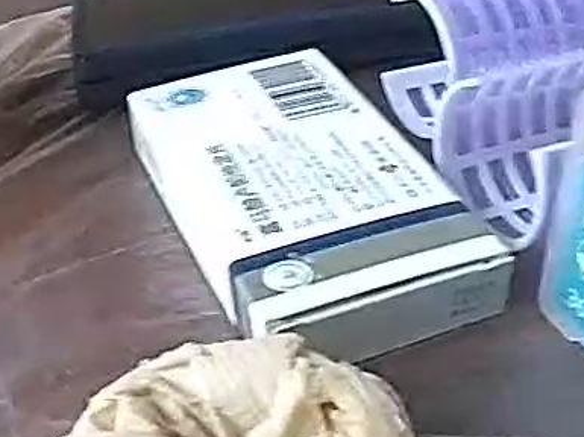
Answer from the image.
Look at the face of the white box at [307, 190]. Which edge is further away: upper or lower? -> Upper
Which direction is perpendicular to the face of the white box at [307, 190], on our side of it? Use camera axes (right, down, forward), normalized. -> [-0.04, -0.80, -0.60]
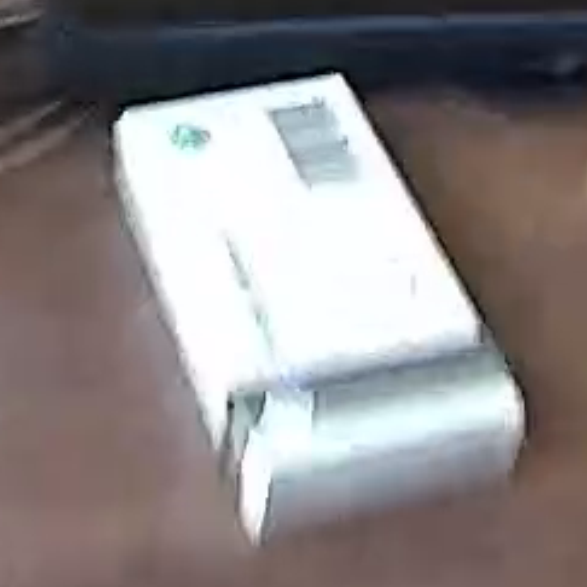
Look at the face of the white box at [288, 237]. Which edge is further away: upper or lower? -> Upper
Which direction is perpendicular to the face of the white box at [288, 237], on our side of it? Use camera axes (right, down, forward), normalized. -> [0.08, -0.68, -0.73]
